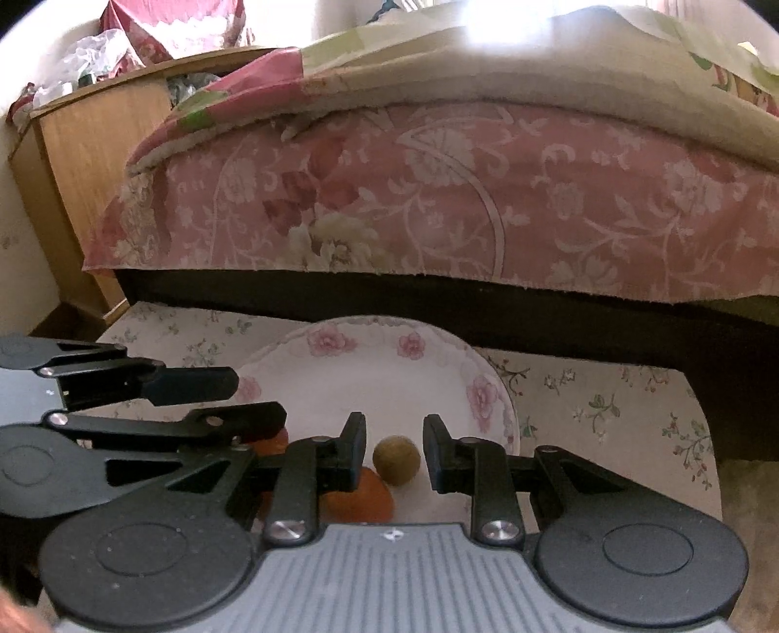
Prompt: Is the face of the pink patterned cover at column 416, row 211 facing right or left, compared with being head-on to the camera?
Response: Left

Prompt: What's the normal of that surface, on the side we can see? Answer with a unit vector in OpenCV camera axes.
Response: (-0.37, 0.29, -0.88)

